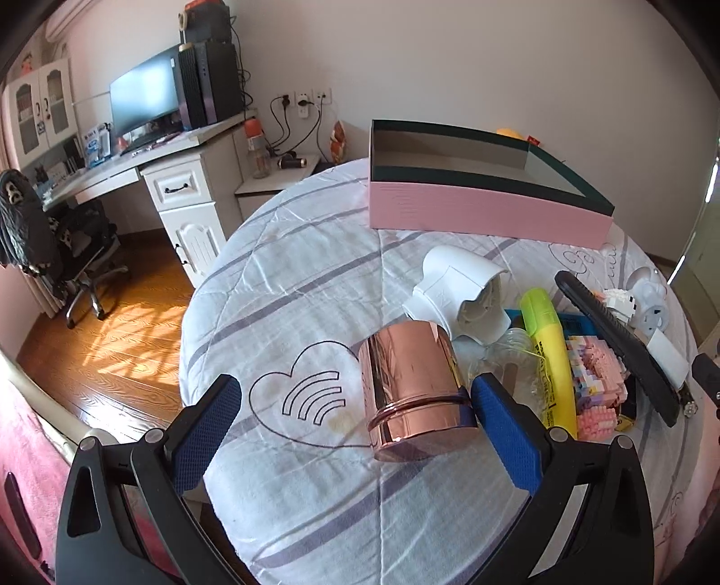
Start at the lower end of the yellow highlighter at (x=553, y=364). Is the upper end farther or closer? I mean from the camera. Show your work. Ends: upper (x=531, y=289); lower (x=564, y=442)
Axis, lower to upper (right, down, forward): (0.03, -0.82, 0.57)
Result: Farther.
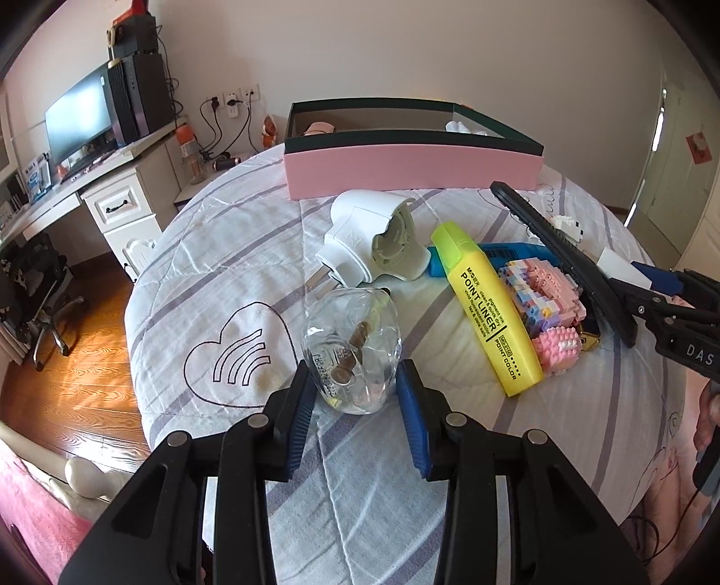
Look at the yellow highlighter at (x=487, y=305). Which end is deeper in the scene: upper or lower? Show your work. Ends: lower (x=526, y=389); upper (x=439, y=225)
Axis, upper to lower (right, down, forward): (0.28, 0.81, -0.51)
Result: Upper.
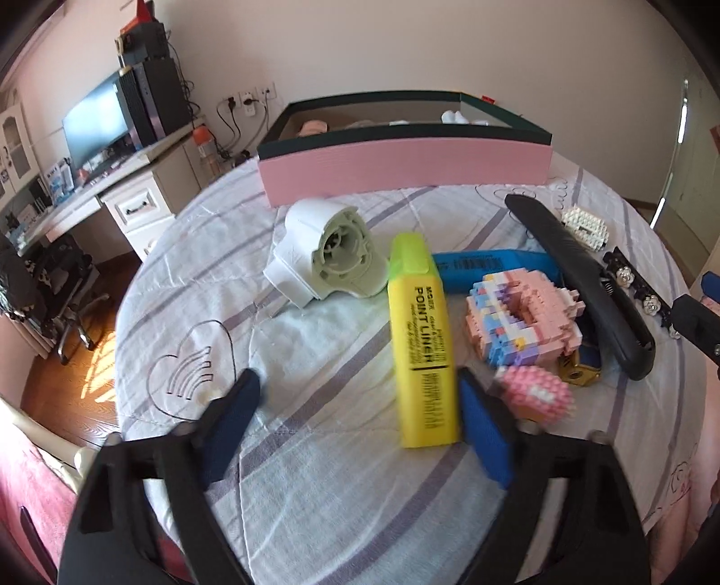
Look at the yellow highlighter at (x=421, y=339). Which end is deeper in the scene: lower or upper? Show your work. Ends: lower (x=428, y=447); upper (x=407, y=232)
Axis, upper to lower (right, down, forward): (0.02, 0.89, -0.46)
Result: Upper.
